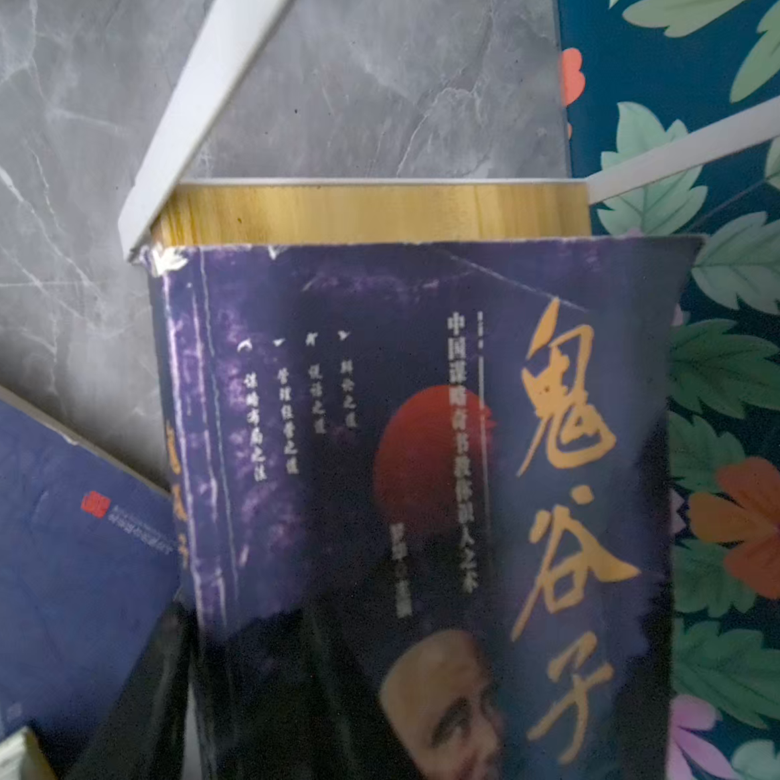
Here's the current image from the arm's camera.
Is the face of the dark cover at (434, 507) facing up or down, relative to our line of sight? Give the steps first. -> Normal (right, down, forward): [0.63, 0.09, -0.77]
Result: Down
